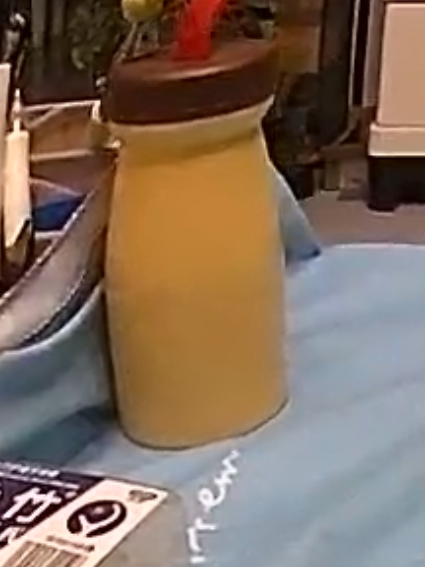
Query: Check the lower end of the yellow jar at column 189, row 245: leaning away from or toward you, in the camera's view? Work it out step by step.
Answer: Ends: lower column 210, row 441; upper column 182, row 49
Axis, upper to lower (right, down, forward): (0.13, 0.94, 0.31)
Result: Away.
